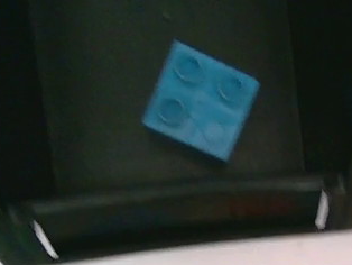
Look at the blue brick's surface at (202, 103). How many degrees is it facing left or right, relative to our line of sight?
8 degrees left
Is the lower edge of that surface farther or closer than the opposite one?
closer
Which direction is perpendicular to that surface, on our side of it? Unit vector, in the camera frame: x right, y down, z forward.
[-0.19, -0.25, -0.95]
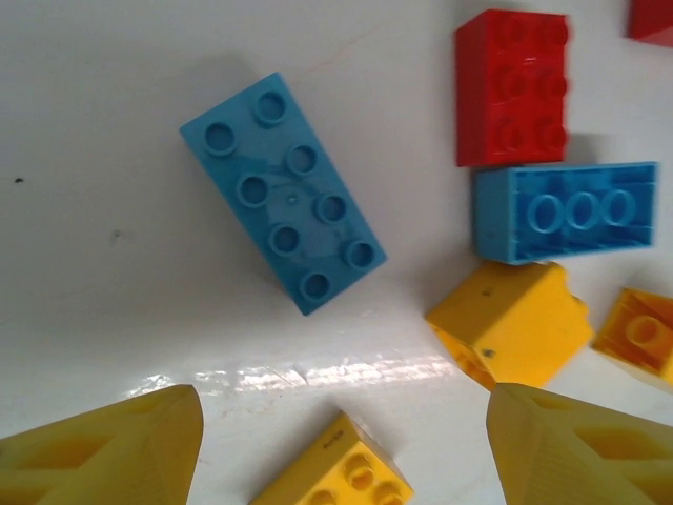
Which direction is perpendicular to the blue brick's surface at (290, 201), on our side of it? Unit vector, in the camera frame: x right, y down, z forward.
[0.29, 0.09, -0.95]
